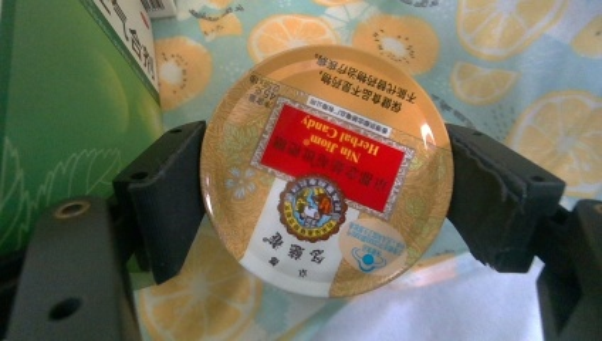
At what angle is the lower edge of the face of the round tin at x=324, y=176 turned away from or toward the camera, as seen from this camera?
Toward by 3 deg
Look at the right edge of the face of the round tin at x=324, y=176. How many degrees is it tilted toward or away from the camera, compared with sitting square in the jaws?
Away by 1 deg
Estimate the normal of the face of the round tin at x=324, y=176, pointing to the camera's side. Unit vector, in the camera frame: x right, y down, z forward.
[0.01, -0.08, -1.00]
